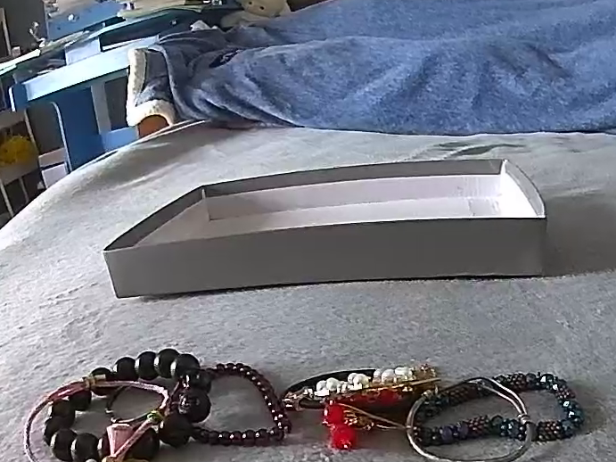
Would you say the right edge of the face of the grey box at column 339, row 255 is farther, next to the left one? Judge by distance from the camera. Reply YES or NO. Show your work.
Normal (right, down, forward): (-0.19, 0.37, -0.91)
Result: NO
